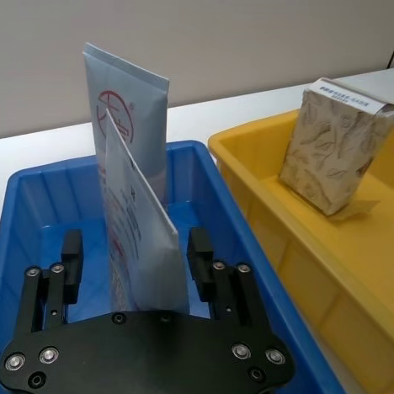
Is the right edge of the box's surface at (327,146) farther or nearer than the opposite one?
Nearer.
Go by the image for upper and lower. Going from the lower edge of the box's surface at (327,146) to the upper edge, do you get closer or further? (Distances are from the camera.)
Closer.
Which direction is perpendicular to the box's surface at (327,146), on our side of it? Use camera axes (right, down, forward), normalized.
x=-0.83, y=0.30, z=-0.47
